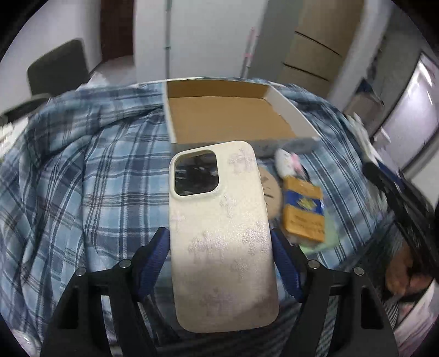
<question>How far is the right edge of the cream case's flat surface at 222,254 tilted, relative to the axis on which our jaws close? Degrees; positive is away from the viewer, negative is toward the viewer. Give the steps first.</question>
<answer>Normal (right, down, forward): x=-0.10, y=-0.48, z=-0.87
Line between the fingertips: x=1.00, y=0.01, z=0.01
Result: -7</answer>
